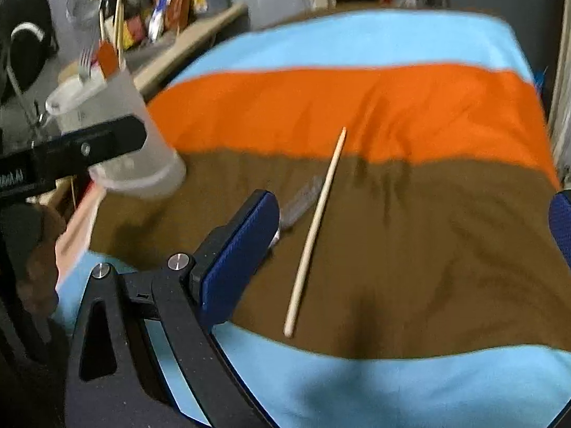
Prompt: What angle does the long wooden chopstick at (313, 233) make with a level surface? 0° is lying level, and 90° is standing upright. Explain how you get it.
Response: Ends: upper (345, 127); lower (286, 337)
Axis, lower to upper (right, down, forward): x=0.31, y=-0.81, z=0.49
Up: x=-0.31, y=-0.58, z=-0.75
Result: 0 degrees

